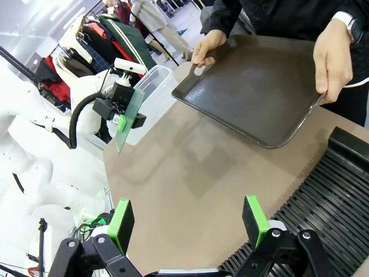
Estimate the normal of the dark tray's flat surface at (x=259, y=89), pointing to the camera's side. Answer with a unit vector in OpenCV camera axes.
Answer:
[-0.62, -0.53, -0.58]
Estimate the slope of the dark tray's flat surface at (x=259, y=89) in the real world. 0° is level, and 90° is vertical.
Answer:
2 degrees
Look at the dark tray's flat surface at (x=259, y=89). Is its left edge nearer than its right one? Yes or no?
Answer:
no
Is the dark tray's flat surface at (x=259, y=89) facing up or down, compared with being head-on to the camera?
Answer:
up
